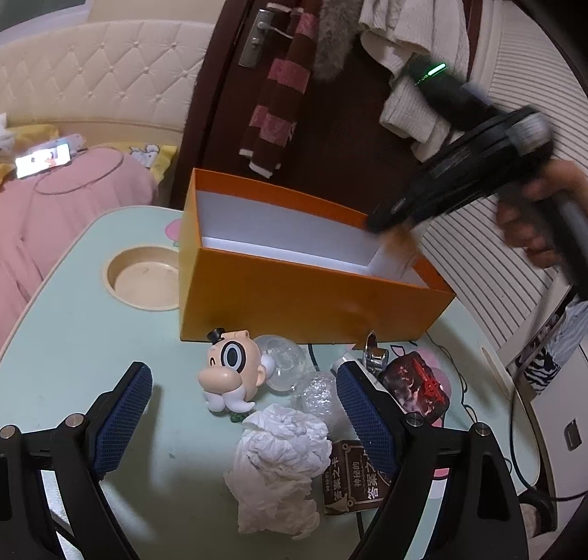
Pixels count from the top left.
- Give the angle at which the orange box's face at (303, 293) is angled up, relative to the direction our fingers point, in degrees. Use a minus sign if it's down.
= -28
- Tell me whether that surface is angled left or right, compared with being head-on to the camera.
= Right
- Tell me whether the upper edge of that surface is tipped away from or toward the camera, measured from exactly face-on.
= Toward
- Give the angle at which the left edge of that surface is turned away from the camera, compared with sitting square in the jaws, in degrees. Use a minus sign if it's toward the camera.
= -10
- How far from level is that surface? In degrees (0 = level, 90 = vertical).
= 89 deg
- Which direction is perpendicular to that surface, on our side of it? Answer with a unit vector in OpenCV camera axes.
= [0.30, 0.64, -0.71]
